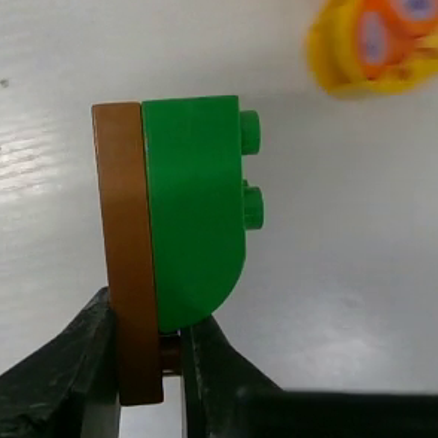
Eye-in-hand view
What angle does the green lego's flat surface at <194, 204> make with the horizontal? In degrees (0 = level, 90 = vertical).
5 degrees.
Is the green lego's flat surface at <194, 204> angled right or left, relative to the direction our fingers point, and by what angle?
6 degrees right.
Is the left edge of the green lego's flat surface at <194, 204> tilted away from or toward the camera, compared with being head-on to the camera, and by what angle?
6 degrees toward.
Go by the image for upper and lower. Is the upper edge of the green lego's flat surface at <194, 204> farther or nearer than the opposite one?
Nearer.
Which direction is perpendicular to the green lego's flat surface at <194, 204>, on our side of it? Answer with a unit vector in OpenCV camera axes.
[0.15, 0.18, -0.97]
